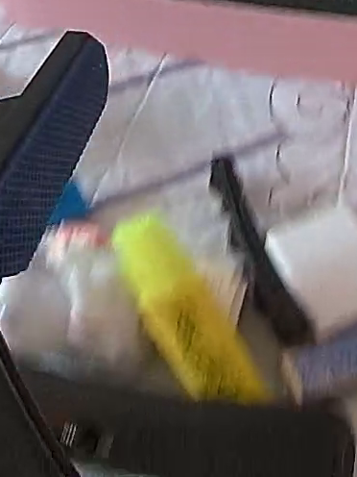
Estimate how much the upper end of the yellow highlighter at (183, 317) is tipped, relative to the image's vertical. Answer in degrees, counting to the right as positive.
-29
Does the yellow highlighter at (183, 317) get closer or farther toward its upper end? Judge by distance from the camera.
Closer
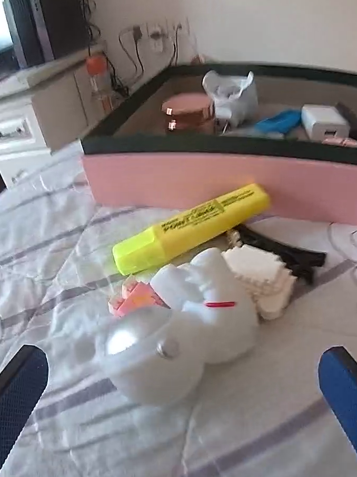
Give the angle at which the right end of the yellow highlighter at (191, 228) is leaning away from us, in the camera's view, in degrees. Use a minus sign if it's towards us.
9
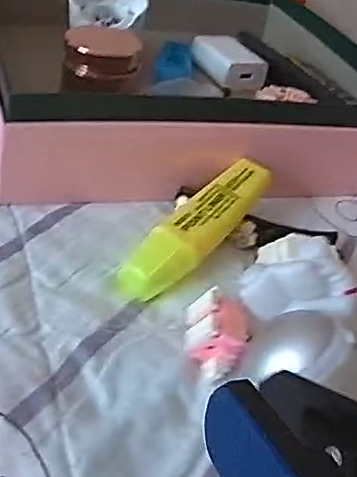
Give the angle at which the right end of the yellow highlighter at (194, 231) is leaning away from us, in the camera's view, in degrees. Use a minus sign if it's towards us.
41
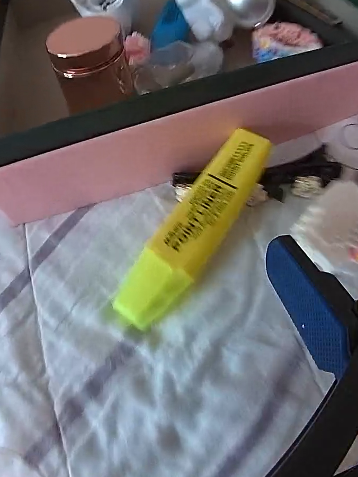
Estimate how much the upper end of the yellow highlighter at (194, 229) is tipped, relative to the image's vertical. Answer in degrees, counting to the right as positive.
36
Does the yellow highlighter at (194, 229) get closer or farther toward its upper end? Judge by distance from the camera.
Farther
